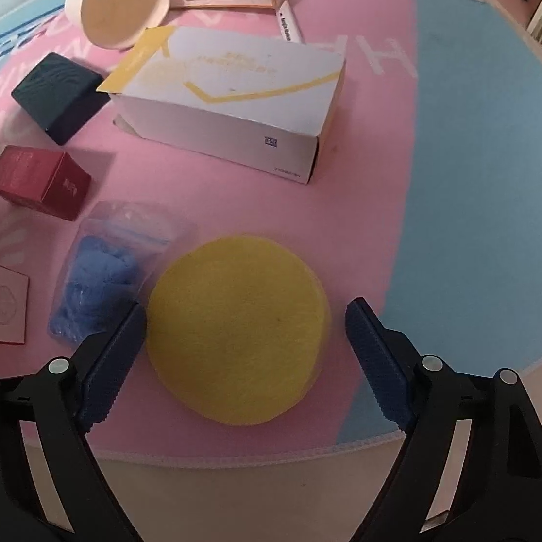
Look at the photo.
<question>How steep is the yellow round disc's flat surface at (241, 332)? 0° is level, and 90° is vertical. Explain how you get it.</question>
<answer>Normal (right, down, forward): [0.00, -0.19, -0.98]
Up: [0.02, -0.19, -0.98]
Result: 1 deg.</answer>
